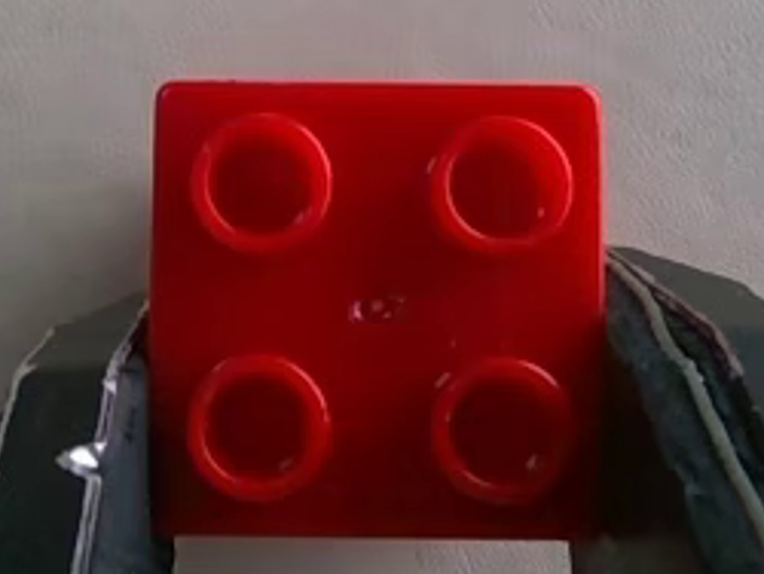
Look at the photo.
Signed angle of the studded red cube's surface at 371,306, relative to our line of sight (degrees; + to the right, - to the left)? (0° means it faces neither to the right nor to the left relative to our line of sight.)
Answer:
2
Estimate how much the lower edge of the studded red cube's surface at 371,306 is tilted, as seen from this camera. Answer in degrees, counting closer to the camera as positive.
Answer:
-1
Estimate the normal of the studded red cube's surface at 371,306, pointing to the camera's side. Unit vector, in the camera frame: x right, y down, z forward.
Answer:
[0.04, -0.01, -1.00]
